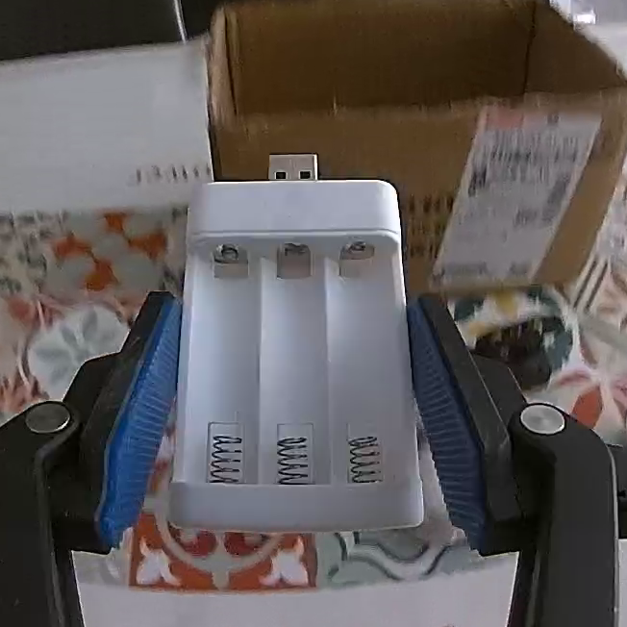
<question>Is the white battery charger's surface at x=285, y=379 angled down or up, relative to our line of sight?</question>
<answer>up</answer>
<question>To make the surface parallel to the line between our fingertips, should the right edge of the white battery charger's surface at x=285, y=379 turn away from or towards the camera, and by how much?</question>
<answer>turn it 2 degrees away from the camera</answer>
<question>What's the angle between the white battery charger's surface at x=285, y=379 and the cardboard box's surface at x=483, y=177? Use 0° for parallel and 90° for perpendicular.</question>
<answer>74 degrees</answer>
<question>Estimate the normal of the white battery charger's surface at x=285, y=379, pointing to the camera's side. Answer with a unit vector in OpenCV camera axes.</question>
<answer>x=0.02, y=-0.39, z=-0.92</answer>
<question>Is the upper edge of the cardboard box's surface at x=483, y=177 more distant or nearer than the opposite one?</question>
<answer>nearer</answer>
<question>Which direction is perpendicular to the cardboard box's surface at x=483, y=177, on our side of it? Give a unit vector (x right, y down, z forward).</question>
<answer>x=0.05, y=0.78, z=-0.63</answer>
